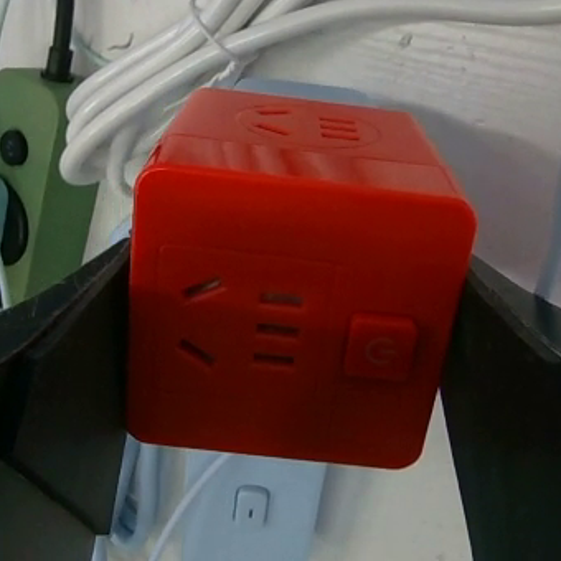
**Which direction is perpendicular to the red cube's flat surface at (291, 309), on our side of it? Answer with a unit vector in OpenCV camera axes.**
[-0.02, 0.44, -0.90]

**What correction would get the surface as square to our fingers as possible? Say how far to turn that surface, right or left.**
0 deg

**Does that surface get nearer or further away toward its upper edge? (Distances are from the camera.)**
nearer

